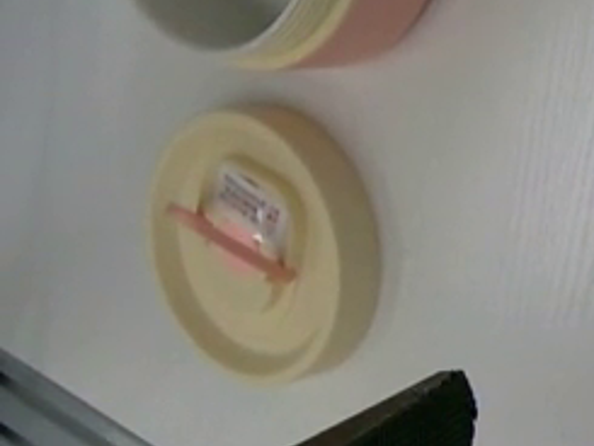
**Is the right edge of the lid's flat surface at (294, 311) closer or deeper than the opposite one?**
closer

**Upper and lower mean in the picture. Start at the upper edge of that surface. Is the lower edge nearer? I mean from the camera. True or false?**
false

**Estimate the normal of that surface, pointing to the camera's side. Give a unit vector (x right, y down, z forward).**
x=-0.78, y=0.18, z=-0.60

